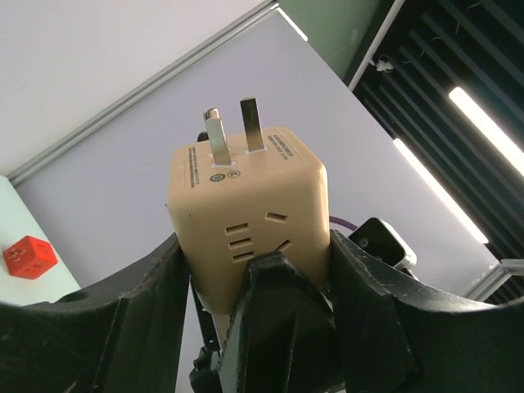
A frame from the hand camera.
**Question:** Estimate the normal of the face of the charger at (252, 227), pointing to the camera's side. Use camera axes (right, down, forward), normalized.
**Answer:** [0.21, 0.44, -0.87]

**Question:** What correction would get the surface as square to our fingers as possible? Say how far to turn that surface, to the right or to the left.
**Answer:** turn it 14 degrees to the left

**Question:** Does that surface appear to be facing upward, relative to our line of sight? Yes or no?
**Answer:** no

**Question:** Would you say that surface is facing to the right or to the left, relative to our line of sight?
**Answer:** to the right

